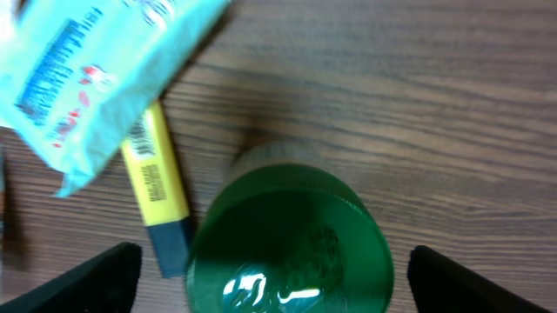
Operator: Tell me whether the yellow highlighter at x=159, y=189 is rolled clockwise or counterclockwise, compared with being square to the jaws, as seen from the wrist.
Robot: counterclockwise
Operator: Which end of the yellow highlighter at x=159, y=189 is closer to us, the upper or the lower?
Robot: the upper end
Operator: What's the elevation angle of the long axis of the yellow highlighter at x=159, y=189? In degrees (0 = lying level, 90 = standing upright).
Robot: 2°
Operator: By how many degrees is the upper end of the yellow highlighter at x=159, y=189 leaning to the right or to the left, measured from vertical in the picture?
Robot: to the left by 15°
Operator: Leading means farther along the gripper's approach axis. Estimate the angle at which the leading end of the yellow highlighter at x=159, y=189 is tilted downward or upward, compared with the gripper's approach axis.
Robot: upward by 75°
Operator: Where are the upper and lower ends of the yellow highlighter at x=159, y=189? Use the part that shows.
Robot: x=137, y=104 and x=181, y=274
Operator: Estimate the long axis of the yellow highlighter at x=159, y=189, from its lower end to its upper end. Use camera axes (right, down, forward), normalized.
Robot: (-0.18, -0.97, -0.16)
